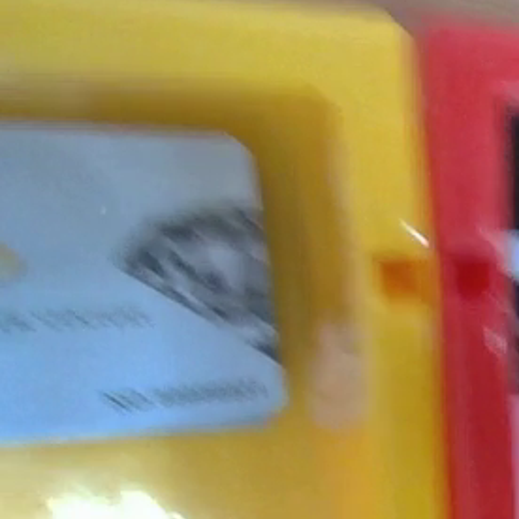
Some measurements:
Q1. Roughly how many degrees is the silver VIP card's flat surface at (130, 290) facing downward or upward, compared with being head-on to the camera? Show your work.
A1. Normal (right, down, forward): x=0.08, y=0.14, z=-0.99
Result: 10° downward

